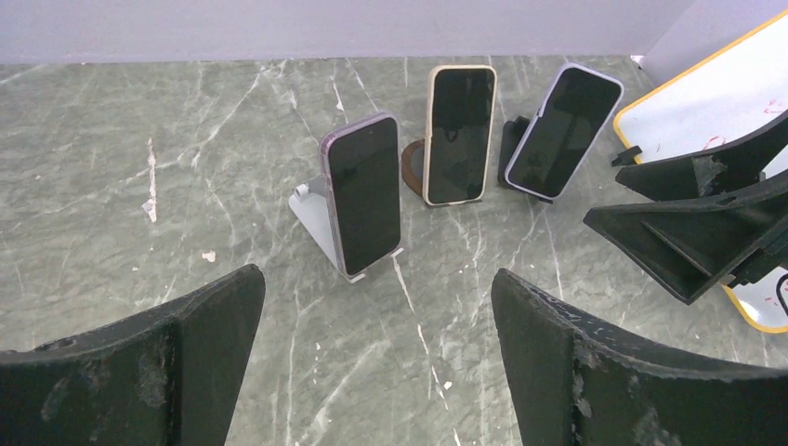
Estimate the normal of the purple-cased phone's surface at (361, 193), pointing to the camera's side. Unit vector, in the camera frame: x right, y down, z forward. [0.66, 0.46, -0.59]
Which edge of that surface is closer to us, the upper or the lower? Upper.
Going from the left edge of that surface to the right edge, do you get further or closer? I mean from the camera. Further.
